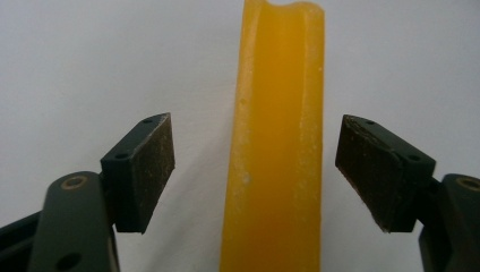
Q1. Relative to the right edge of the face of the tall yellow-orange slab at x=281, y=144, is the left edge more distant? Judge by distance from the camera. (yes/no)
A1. No.

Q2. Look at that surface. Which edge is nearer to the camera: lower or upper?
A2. The lower edge.

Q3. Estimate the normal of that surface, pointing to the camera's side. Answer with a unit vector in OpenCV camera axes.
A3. (0.07, -0.19, -0.98)

